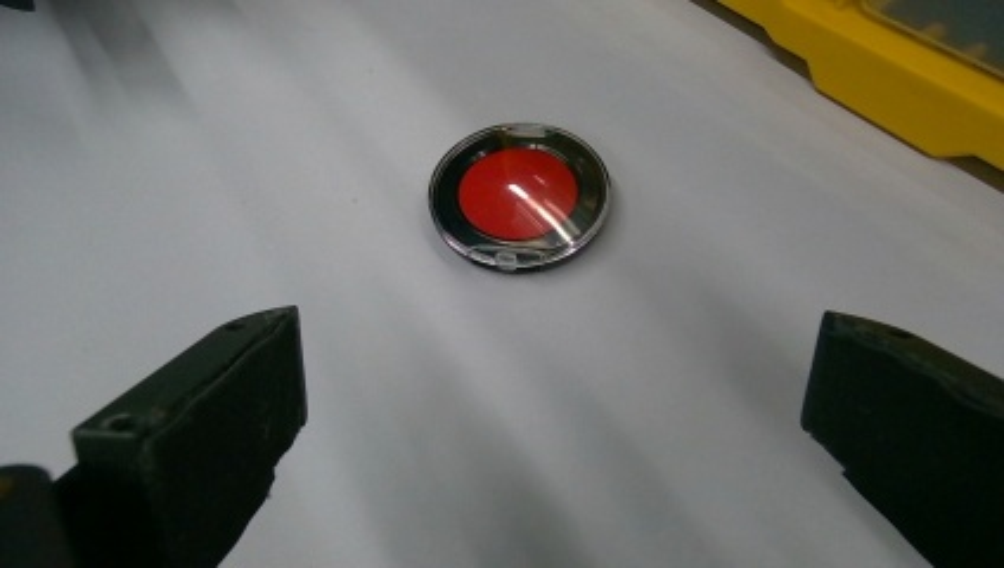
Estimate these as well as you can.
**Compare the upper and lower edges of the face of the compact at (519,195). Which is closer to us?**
Lower.

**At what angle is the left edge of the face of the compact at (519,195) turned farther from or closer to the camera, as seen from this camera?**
Farther by 1°.

